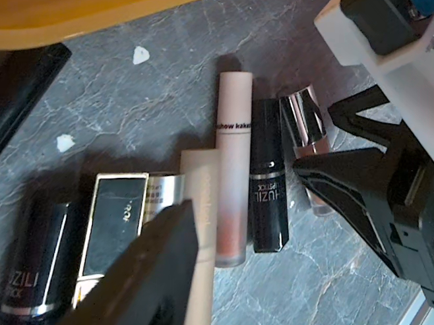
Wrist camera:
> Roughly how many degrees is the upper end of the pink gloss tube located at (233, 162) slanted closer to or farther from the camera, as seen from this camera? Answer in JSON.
{"direction": "closer", "degrees": 8}
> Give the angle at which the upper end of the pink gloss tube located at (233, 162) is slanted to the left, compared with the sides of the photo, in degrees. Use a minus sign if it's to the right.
-1
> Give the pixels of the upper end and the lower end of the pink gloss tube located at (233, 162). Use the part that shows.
(234, 71) and (233, 267)
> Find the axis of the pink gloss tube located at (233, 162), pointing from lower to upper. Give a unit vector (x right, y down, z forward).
(-0.03, -0.99, -0.14)
